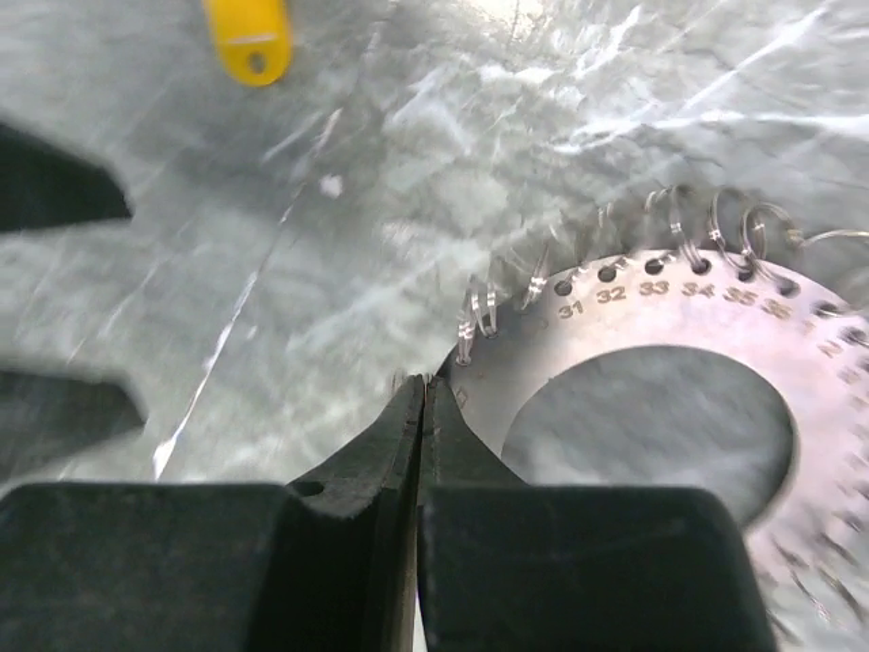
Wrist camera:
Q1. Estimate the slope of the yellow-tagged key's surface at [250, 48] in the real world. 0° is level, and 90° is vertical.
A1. 7 degrees.

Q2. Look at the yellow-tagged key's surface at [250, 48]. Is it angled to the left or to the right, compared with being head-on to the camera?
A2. Left.

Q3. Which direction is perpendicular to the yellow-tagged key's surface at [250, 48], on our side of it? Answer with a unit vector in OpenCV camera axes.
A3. [-0.19, 0.49, -0.85]

